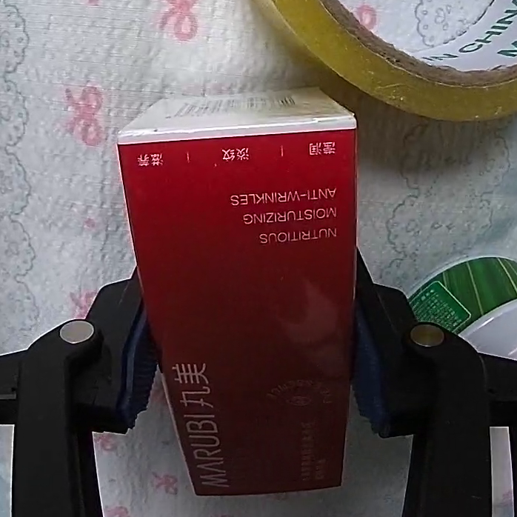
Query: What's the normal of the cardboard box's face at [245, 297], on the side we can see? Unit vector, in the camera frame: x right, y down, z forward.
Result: [0.01, 0.48, -0.88]
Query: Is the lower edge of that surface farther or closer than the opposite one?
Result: farther
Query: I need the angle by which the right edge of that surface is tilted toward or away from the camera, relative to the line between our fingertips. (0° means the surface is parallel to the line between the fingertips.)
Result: 0°
